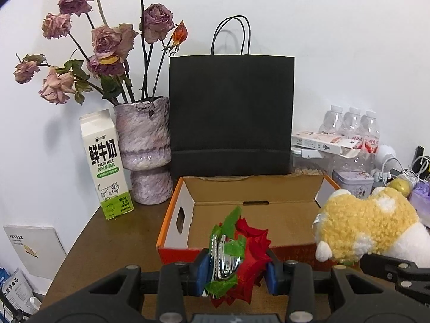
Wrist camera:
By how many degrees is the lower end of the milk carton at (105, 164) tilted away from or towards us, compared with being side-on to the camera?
14° away from us
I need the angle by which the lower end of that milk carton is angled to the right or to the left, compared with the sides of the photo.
12° to the right
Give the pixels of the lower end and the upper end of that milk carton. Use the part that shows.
(118, 215) and (97, 111)
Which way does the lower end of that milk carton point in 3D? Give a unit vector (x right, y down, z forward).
[0.06, 0.95, 0.30]
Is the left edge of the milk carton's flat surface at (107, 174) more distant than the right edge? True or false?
False
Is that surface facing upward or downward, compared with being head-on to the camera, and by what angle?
16° downward
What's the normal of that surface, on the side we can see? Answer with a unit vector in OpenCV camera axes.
[0.57, 0.24, -0.78]
